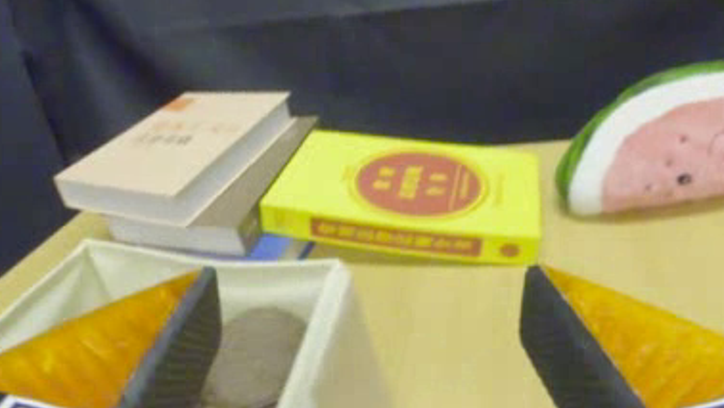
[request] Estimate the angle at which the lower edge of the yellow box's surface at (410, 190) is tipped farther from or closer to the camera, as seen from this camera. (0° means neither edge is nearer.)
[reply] closer by 50 degrees
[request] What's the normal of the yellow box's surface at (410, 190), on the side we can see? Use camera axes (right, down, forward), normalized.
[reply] [0.01, -0.75, -0.66]
